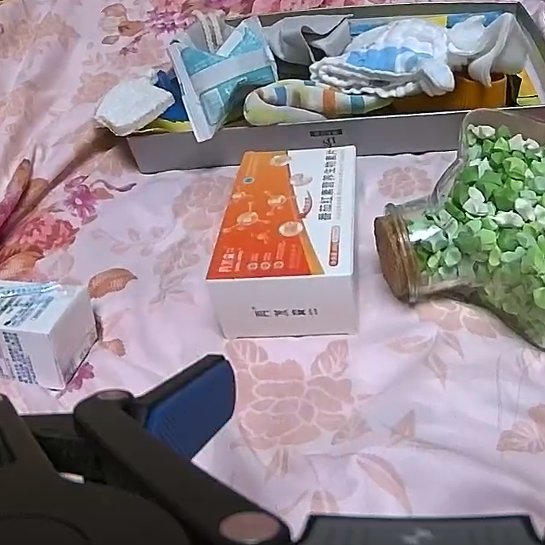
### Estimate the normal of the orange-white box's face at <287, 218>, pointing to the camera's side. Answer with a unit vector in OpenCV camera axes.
x=-0.17, y=-0.73, z=-0.66

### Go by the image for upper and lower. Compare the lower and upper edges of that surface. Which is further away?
the upper edge

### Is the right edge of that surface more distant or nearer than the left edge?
nearer

